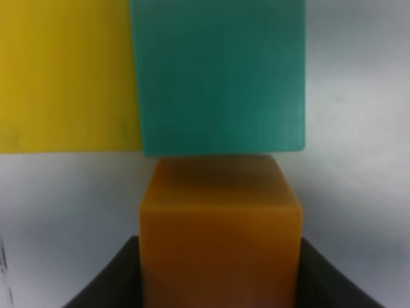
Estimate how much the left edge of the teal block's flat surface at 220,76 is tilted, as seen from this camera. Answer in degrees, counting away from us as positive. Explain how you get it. Normal (right, down, forward): [-0.11, 0.19, -0.98]
Result: 4
